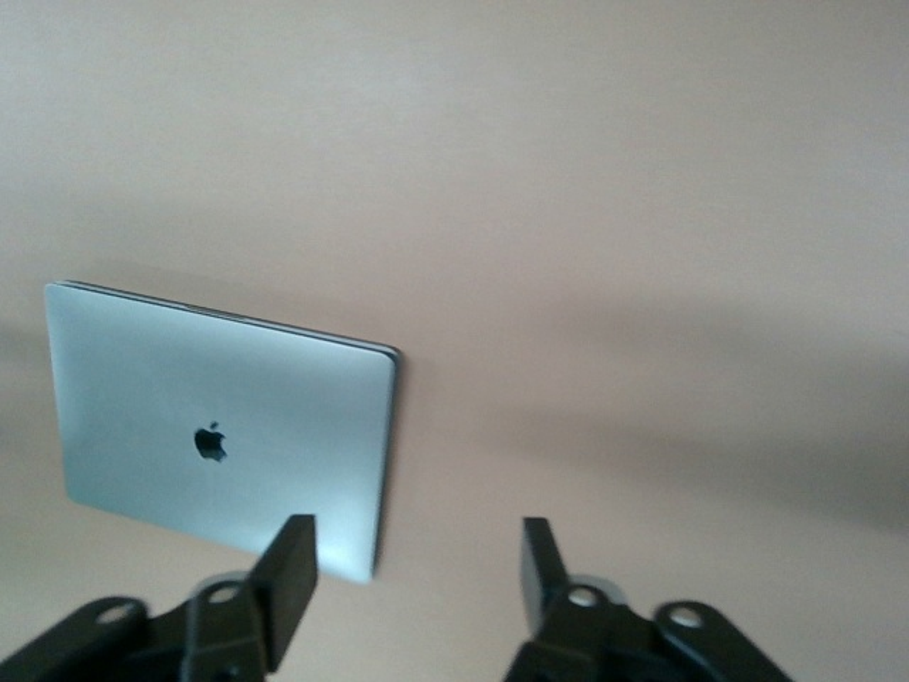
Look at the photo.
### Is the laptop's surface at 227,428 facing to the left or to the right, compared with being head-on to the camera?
left

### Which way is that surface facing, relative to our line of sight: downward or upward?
down

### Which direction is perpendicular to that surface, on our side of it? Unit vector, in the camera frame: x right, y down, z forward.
(-0.21, 0.24, -0.95)

